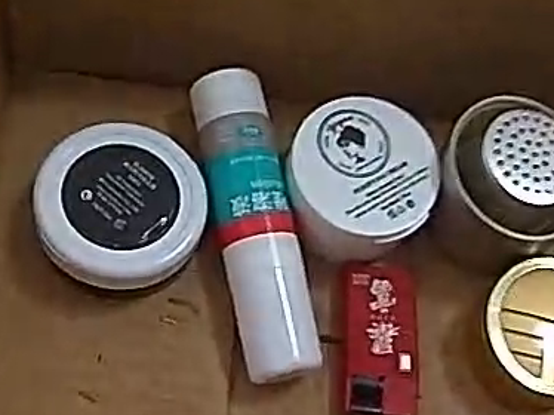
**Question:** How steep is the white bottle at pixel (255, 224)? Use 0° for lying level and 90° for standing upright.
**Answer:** 5°.

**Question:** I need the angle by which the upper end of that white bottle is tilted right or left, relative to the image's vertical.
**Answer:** Left by 12°.

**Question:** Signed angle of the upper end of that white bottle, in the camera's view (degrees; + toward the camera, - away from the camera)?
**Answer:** -16

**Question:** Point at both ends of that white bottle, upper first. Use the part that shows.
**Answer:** (221, 69) and (287, 379)

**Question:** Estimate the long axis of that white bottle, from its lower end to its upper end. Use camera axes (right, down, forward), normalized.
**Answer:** (-0.21, -0.94, 0.28)

